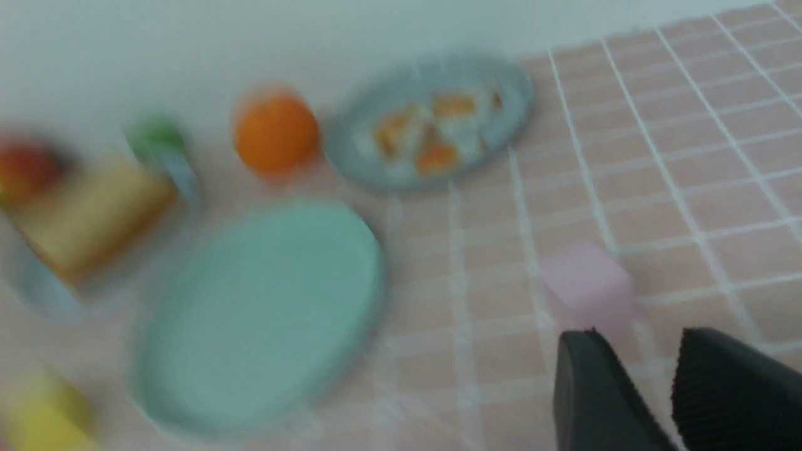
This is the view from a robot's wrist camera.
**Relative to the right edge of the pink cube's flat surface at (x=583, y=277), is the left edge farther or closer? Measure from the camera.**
Farther.

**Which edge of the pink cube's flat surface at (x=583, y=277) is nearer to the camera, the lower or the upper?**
Lower.

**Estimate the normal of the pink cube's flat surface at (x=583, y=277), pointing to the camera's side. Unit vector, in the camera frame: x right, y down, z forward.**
x=-0.38, y=-0.71, z=-0.58

